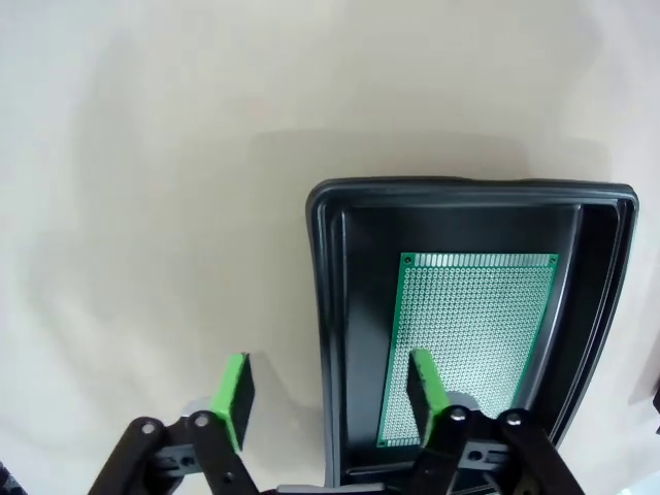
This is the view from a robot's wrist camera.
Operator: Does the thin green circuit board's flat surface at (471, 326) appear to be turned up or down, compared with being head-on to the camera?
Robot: Down.
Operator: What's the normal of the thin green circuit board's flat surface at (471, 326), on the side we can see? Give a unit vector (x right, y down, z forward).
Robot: [0.03, 0.35, -0.94]
